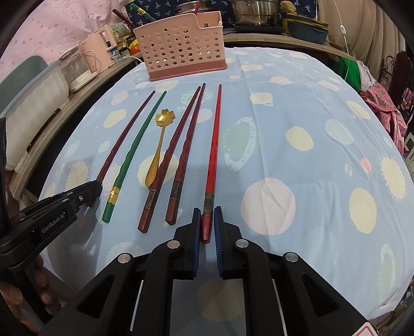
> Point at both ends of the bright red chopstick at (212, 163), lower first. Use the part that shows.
(204, 243) and (220, 84)
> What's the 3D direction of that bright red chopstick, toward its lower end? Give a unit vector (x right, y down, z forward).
(-0.10, 0.81, -0.57)
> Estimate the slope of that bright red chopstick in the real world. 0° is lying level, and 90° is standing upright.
0 deg.
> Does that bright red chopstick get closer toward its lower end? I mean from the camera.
Yep.
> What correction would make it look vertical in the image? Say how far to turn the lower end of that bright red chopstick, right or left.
Turn it 6 deg right.
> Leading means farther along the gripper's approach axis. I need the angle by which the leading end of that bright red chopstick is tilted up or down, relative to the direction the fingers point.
42 deg up.
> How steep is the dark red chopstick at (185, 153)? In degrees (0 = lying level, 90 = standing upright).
0 deg.
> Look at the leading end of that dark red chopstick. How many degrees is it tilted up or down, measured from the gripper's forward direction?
42 deg up.
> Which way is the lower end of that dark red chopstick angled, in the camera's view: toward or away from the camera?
Toward the camera.
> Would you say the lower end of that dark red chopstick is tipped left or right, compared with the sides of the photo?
Left.
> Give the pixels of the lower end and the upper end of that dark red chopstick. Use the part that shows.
(169, 224) and (204, 83)
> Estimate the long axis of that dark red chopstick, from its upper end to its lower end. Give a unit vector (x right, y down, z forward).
(-0.11, 0.81, -0.57)
